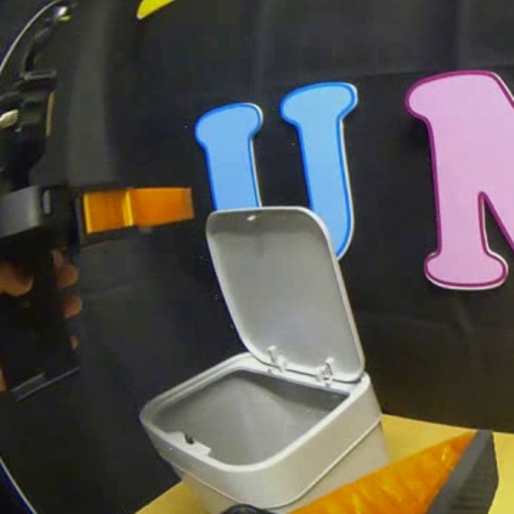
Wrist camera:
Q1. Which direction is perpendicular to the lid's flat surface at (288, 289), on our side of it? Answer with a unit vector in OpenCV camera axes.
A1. [-0.71, 0.32, -0.62]

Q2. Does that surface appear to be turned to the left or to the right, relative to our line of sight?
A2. to the left

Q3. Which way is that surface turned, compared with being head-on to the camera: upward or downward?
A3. downward

